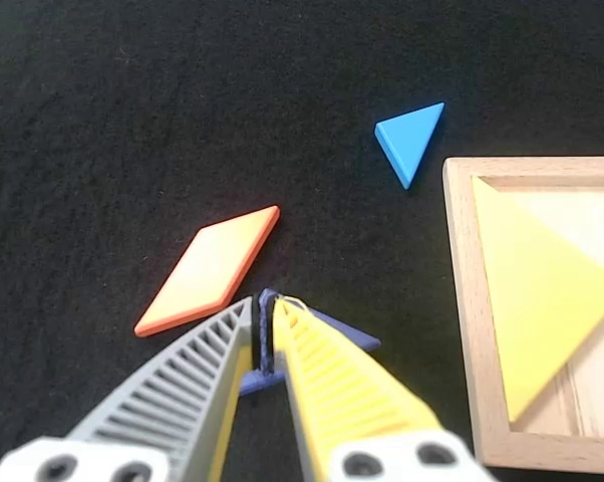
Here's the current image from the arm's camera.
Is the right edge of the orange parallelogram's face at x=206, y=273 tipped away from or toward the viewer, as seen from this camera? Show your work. Normal (right, down, forward): x=-0.12, y=-0.45, z=-0.88
Result: Toward the viewer.
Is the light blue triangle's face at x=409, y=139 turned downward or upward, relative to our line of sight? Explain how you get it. Normal (right, down, forward): x=-0.02, y=-0.43, z=-0.90
Result: Upward.
